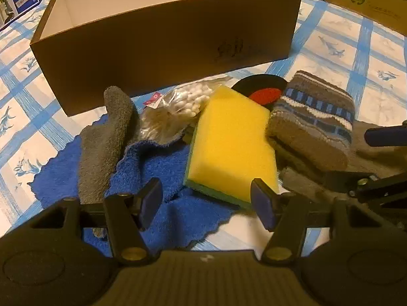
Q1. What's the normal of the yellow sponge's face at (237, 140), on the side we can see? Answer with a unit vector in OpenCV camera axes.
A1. (0.42, -0.54, -0.73)

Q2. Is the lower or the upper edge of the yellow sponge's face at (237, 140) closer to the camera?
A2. the lower edge

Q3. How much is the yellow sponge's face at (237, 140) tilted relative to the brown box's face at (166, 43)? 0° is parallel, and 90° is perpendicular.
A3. 85°

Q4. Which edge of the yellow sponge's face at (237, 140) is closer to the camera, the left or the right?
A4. the left edge

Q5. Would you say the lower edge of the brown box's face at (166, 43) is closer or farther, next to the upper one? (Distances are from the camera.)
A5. farther

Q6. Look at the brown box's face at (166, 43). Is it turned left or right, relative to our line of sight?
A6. right

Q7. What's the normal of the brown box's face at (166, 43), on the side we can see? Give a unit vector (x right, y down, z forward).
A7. (0.35, 0.79, -0.50)

